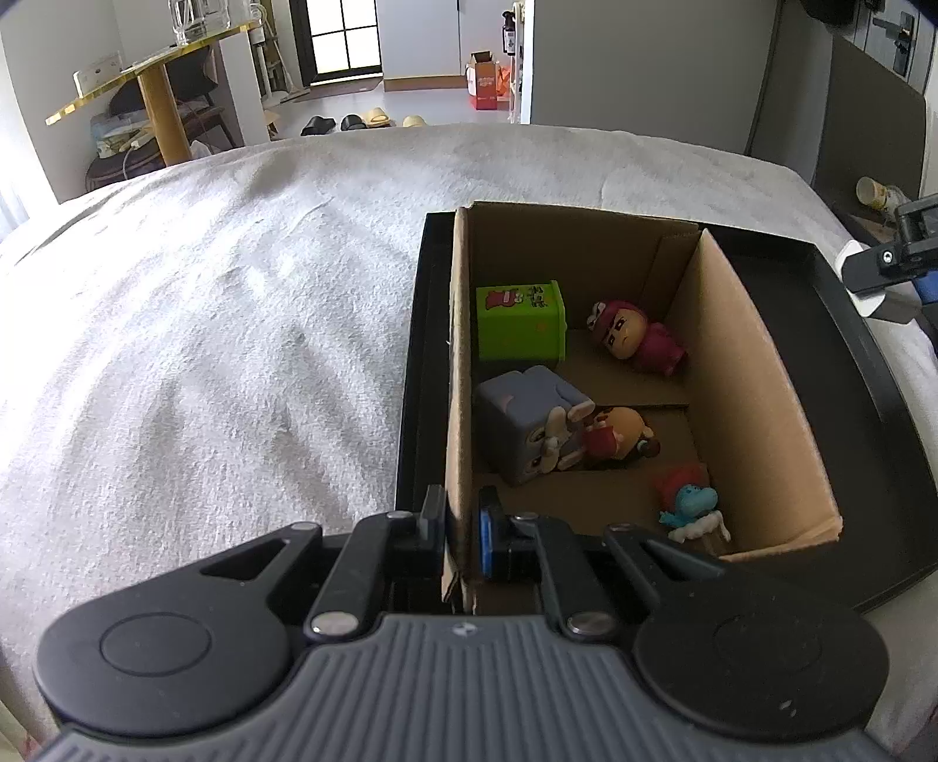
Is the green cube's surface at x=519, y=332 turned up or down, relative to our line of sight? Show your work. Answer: Normal (right, down, forward): x=-0.06, y=0.35, z=-0.94
Result: down
